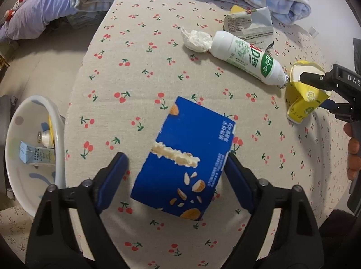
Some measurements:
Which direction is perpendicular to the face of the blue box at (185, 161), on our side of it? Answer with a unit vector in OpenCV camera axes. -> x=0.13, y=-0.18, z=-0.97
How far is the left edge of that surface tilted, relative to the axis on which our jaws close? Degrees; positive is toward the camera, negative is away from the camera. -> 5
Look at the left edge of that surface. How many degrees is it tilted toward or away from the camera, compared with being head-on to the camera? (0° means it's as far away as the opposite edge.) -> toward the camera by 10°
